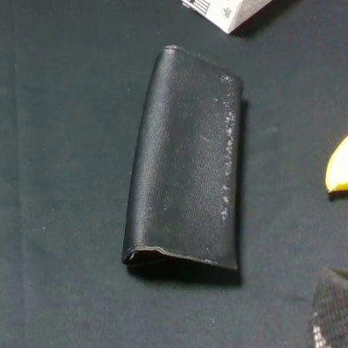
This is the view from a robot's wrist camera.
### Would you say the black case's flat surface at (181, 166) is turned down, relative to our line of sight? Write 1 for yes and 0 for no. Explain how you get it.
Normal (right, down, forward): x=0.46, y=-0.43, z=-0.78
Result: 0

